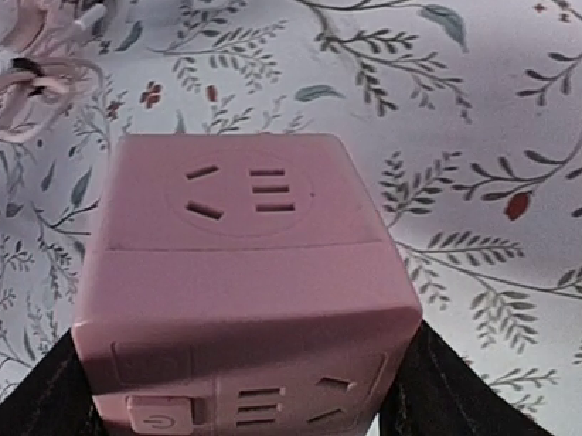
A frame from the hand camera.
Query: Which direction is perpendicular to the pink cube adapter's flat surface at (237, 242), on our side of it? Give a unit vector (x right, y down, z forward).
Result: x=0.13, y=-0.74, z=-0.66
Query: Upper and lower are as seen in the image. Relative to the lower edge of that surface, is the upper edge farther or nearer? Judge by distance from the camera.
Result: farther
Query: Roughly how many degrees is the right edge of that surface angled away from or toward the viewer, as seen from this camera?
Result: away from the viewer by 5 degrees
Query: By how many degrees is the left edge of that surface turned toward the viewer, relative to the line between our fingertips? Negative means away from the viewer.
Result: 5
